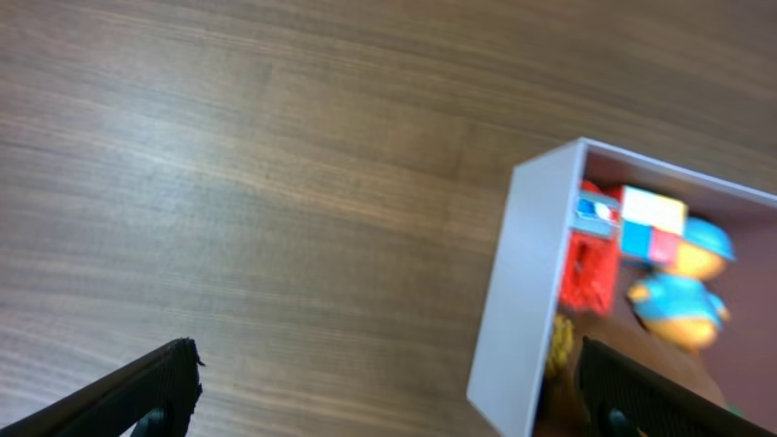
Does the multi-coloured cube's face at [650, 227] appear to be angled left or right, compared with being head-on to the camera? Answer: Right.
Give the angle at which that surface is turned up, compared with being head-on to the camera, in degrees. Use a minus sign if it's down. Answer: 3
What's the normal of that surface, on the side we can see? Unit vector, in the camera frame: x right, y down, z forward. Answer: x=0.16, y=-0.06, z=-0.99
